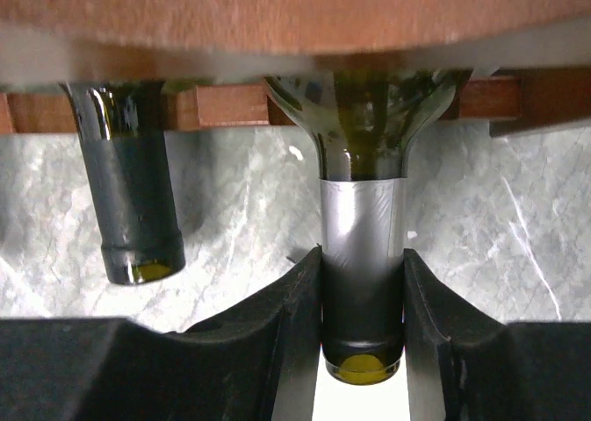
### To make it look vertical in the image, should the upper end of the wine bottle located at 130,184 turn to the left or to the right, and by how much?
turn it 10° right

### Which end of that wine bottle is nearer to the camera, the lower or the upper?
upper

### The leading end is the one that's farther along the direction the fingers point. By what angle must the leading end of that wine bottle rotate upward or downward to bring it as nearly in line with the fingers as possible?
turn it 54° down

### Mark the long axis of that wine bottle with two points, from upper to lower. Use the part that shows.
112,81 and 147,282

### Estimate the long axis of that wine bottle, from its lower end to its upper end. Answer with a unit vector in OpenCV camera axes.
[-0.07, -0.97, -0.24]

